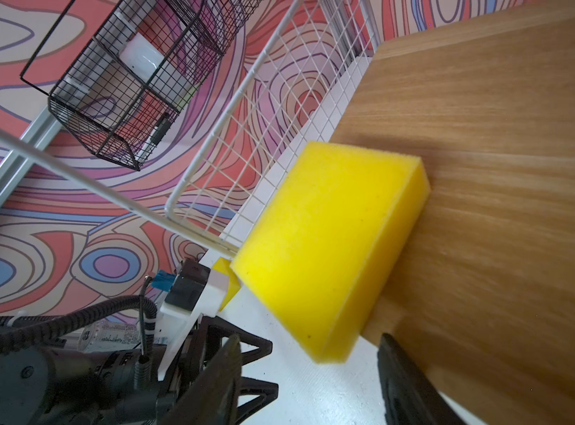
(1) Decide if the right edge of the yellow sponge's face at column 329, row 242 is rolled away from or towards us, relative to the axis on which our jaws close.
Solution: Towards
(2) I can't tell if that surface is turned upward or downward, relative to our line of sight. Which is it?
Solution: Up
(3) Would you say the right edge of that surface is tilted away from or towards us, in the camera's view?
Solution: Towards
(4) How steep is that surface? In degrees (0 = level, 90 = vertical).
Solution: 1 degree
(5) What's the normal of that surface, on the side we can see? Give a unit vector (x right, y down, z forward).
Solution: [-0.61, -0.44, -0.66]
